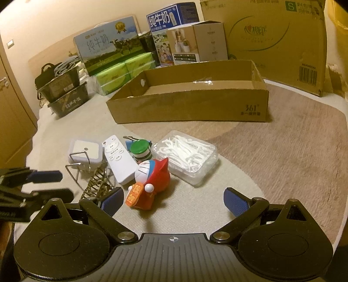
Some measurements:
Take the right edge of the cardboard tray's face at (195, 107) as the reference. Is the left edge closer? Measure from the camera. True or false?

False

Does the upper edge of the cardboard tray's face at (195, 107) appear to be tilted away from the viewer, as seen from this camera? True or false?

False

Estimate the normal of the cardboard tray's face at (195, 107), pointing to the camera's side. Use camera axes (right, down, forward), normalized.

(-0.26, 0.68, -0.68)

